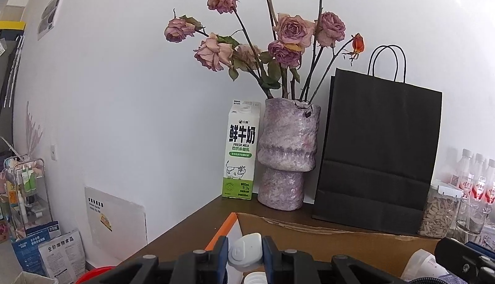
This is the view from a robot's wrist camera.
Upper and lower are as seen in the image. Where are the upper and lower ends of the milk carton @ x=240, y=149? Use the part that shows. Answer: x=245, y=101 and x=235, y=198
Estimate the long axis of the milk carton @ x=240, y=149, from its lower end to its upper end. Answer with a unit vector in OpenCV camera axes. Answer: (0.11, -0.99, -0.06)
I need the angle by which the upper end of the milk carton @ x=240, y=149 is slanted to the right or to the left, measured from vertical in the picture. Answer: To the right by 6°
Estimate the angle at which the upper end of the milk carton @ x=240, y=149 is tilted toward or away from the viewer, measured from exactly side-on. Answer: Toward the viewer by 6°
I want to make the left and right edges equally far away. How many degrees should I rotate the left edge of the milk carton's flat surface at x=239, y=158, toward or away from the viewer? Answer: Turn it toward the viewer by 5°
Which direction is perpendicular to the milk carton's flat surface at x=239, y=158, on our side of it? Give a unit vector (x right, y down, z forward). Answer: (-0.06, 0.07, -1.00)
